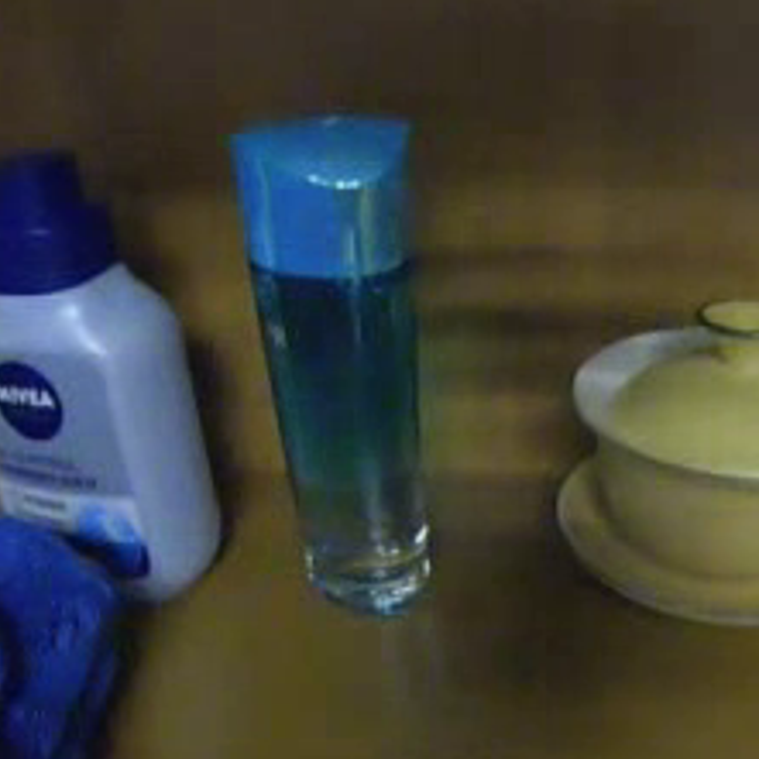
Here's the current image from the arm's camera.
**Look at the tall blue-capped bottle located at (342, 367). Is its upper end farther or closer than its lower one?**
Closer.

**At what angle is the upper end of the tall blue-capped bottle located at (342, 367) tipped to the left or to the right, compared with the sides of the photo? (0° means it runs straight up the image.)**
Left by 8°.

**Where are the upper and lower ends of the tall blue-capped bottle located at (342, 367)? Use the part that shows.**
(314, 118) and (381, 618)

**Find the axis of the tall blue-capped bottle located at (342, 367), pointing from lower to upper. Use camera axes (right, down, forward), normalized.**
x=-0.10, y=-0.90, z=-0.42

